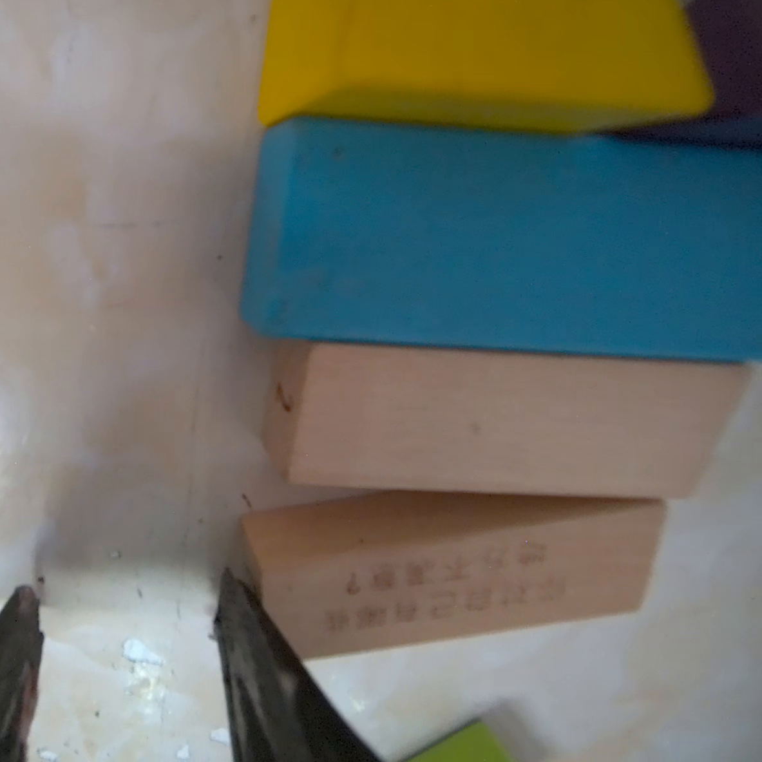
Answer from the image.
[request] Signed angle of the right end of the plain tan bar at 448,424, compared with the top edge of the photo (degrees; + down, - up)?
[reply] 2
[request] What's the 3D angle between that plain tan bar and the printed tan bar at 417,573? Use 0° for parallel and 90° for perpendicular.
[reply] 8°
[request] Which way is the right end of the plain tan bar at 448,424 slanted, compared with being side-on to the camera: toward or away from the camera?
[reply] Away
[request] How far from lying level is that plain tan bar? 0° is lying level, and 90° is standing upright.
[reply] 0°
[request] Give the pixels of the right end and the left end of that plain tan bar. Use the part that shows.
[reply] 759,434 and 263,418
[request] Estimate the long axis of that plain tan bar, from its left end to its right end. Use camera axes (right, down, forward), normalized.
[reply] x=0.85, y=0.03, z=0.53
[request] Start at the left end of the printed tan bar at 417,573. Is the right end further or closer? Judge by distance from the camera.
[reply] Further
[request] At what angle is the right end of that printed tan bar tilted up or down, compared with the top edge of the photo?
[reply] Up by 5°
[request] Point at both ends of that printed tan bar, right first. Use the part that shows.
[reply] 692,551 and 233,588
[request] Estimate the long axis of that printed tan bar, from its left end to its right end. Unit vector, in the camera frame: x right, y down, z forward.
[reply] x=0.88, y=-0.09, z=0.47
